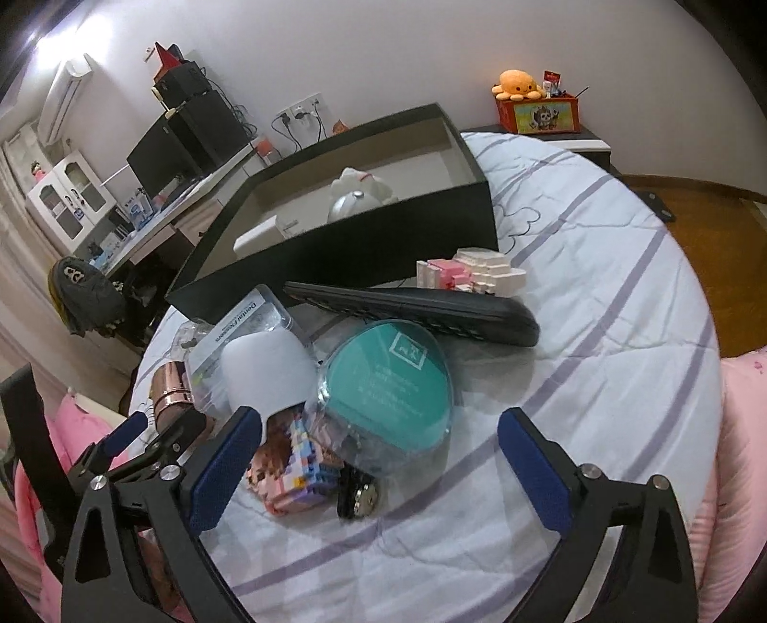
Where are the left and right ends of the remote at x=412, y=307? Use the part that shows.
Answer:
x=283, y=293 and x=540, y=325
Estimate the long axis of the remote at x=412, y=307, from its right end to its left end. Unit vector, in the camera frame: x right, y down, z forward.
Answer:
x=-0.83, y=-0.11, z=0.54
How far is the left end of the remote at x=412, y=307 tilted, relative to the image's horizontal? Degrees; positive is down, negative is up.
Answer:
-7
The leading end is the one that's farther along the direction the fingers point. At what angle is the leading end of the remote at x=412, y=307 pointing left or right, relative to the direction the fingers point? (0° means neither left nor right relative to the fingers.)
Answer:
Left by 55°
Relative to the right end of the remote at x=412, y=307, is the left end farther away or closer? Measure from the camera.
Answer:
Farther away
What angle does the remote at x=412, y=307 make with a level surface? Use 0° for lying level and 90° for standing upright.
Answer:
2°
